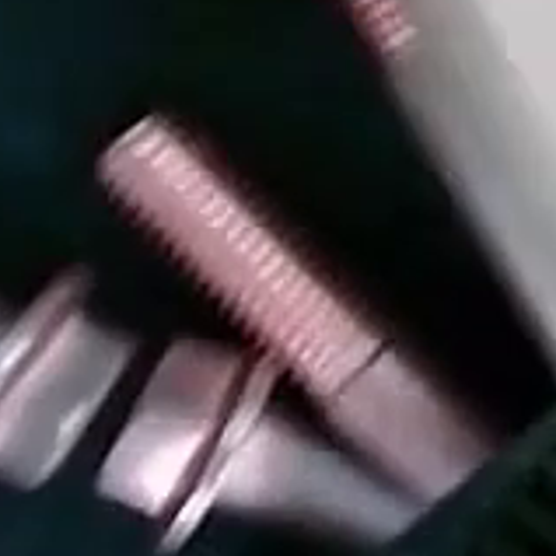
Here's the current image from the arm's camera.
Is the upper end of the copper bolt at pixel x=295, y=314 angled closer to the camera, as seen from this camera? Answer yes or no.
yes

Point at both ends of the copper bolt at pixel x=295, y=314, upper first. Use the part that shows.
x=122, y=138 and x=460, y=483

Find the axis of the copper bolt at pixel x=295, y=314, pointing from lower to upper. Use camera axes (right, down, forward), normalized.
x=-0.67, y=-0.73, z=-0.17

